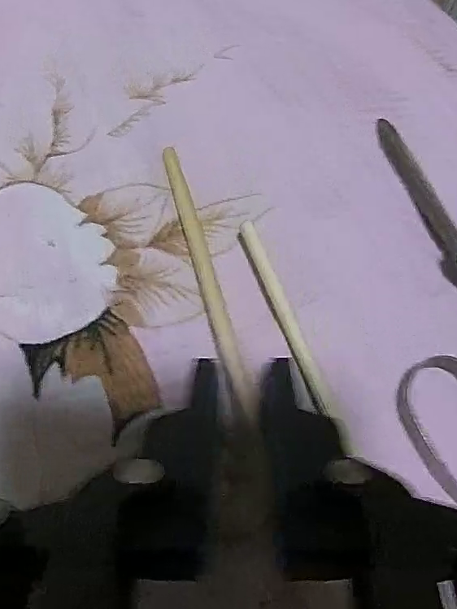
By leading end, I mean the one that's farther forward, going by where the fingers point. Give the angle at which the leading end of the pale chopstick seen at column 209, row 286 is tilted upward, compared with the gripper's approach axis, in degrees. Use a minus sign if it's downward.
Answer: 44
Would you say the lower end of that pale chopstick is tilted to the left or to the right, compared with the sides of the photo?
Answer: to the right
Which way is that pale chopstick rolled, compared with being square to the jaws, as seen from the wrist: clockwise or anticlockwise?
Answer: anticlockwise
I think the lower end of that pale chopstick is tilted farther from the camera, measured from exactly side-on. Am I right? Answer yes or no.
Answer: no
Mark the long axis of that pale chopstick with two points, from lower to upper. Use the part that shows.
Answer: column 252, row 423 and column 167, row 147
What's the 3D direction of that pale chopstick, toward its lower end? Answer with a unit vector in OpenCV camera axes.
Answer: x=0.28, y=0.88, z=-0.39
